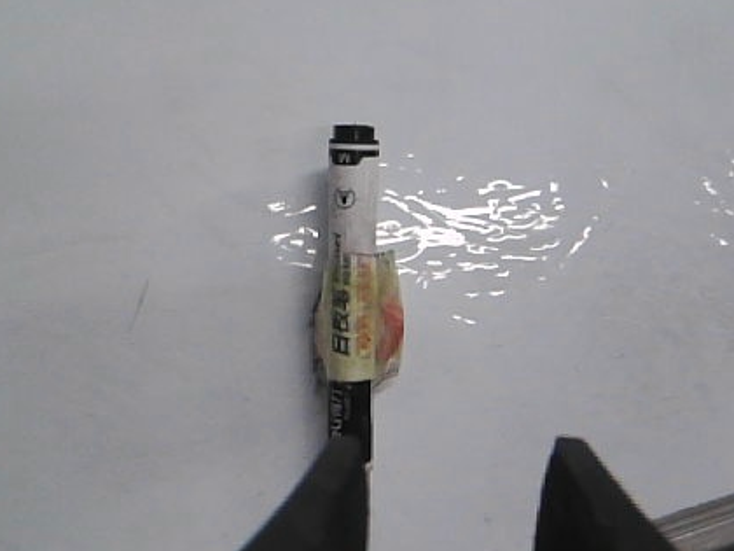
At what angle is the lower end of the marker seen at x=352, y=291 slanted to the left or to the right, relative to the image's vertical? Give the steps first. Ends: lower x=349, y=461; upper x=355, y=125
Result: 1° left
